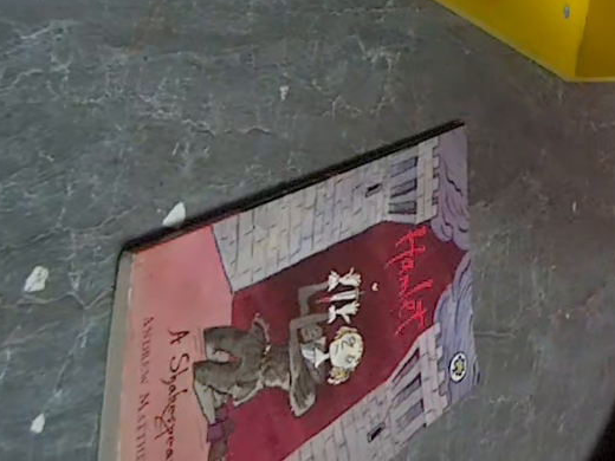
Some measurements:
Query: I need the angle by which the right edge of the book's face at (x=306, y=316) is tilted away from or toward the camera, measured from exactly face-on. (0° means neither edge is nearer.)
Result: 48° away from the camera.
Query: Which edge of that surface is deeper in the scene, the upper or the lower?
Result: The lower edge.
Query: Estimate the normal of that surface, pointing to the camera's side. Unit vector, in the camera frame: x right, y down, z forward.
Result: x=0.73, y=0.09, z=-0.68
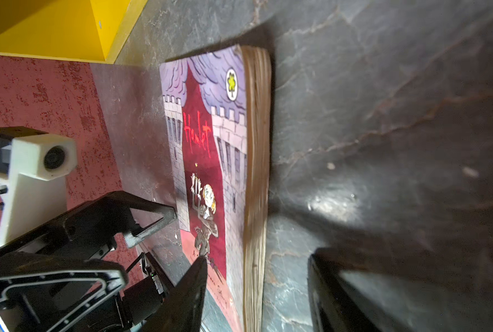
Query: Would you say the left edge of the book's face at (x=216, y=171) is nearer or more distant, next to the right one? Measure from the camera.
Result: More distant.
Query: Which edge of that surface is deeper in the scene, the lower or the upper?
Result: The lower edge.
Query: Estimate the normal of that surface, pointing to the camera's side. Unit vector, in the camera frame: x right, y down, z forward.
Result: x=-0.80, y=0.21, z=-0.57
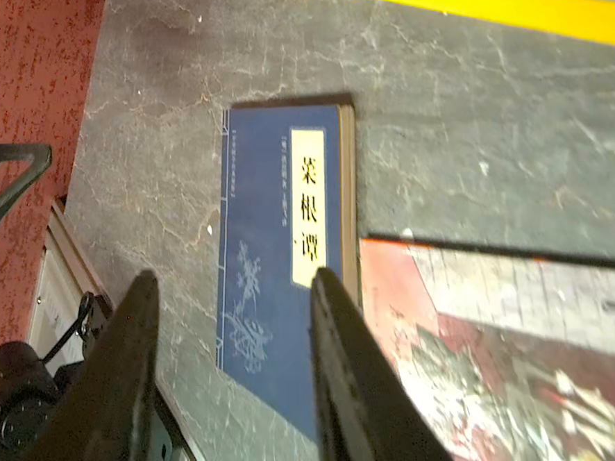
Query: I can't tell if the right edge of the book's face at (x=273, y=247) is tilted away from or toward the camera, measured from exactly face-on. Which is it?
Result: Toward the camera.
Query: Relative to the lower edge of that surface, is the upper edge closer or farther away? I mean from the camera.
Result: Closer.
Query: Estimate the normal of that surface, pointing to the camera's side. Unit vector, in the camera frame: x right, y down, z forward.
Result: x=-0.71, y=0.10, z=-0.69
